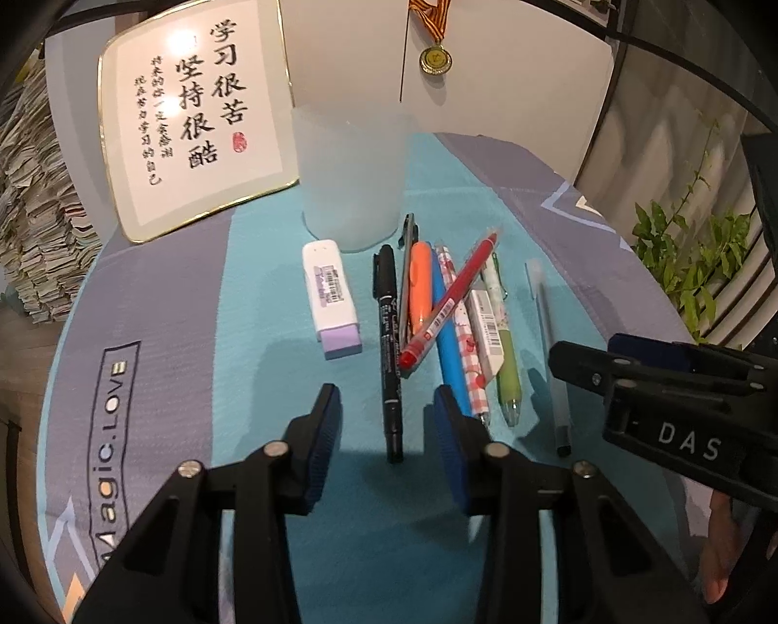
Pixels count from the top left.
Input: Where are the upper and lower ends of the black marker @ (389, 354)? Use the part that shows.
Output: (384, 245) and (395, 463)
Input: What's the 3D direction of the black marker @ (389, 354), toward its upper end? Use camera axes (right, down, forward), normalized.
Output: [-0.04, -0.82, 0.57]
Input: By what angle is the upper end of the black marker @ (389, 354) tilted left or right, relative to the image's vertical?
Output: Left by 3 degrees.
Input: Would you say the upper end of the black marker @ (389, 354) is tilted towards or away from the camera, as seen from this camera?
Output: Away from the camera.
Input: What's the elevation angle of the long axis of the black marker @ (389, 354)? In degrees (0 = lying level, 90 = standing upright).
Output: 3 degrees.
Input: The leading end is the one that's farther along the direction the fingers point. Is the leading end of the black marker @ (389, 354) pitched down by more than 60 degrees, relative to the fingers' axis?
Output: No.
